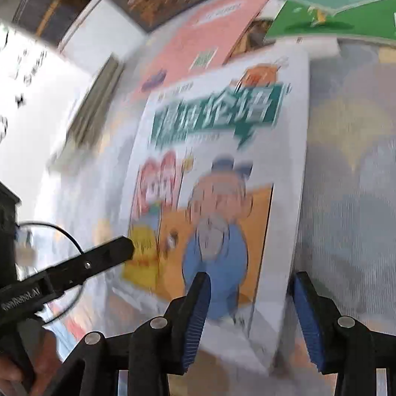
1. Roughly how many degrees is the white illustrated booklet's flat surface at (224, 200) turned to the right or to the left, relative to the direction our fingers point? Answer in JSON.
{"direction": "left", "degrees": 29}
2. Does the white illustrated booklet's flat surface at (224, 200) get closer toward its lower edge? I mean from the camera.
Yes
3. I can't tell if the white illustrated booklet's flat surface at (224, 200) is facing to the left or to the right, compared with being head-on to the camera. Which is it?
Left
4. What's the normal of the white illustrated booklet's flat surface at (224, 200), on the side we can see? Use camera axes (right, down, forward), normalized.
(-0.62, -0.23, -0.75)
